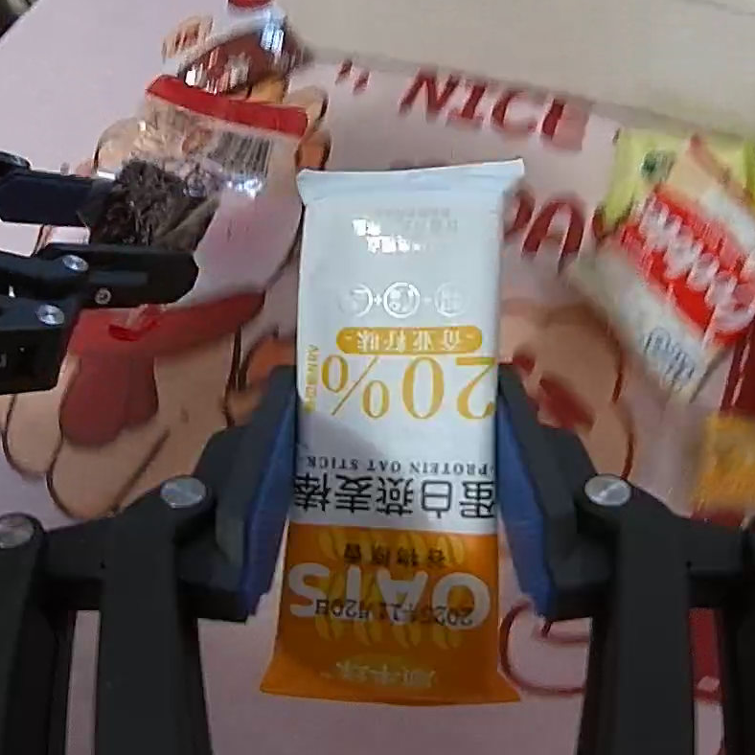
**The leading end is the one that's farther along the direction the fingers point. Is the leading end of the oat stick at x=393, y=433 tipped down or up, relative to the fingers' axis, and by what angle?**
up by 54°

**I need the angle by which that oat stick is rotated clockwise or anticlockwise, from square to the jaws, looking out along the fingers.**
clockwise by 3°

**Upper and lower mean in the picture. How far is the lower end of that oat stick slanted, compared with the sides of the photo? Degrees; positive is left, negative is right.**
2

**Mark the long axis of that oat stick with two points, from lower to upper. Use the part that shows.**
x=382, y=705 and x=403, y=156

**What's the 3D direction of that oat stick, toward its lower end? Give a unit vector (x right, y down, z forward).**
(-0.04, 0.99, -0.11)

